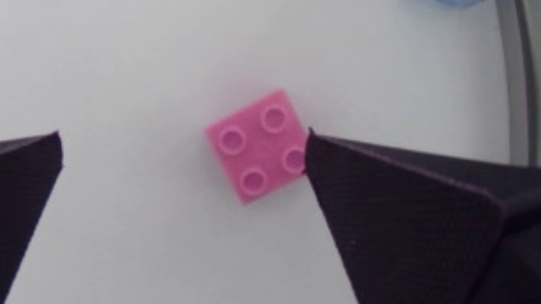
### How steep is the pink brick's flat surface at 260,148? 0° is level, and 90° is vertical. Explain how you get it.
Normal (right, down, forward): x=0.08, y=0.16, z=-0.98
Up: x=0.07, y=0.15, z=-0.99
Result: 1°.

